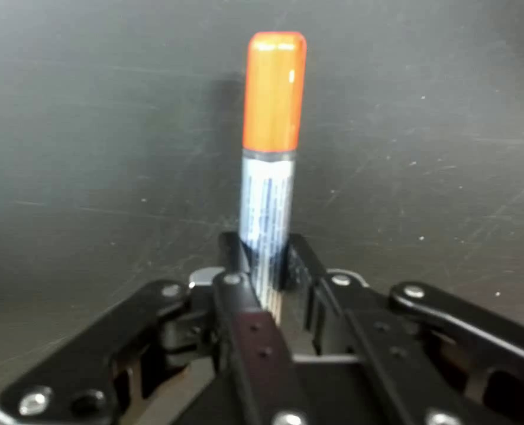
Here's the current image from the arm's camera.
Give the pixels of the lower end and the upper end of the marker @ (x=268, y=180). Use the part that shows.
(x=260, y=319) and (x=277, y=32)

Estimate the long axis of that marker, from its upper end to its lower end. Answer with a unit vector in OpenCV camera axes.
(-0.05, 0.94, 0.34)

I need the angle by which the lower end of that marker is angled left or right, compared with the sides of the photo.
3 degrees left

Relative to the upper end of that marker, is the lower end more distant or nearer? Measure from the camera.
More distant

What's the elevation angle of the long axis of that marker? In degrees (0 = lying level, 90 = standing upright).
3 degrees

